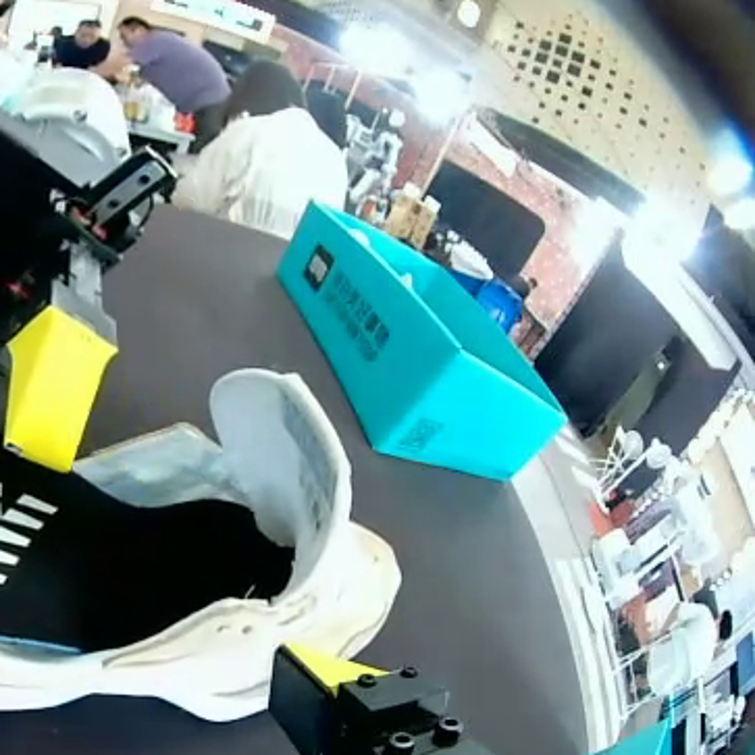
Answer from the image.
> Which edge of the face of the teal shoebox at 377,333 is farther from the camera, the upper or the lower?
Upper.
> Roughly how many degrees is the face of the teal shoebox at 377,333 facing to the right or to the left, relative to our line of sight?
47 degrees left.
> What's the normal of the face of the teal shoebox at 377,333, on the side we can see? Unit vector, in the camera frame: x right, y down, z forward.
(-0.70, -0.22, -0.68)
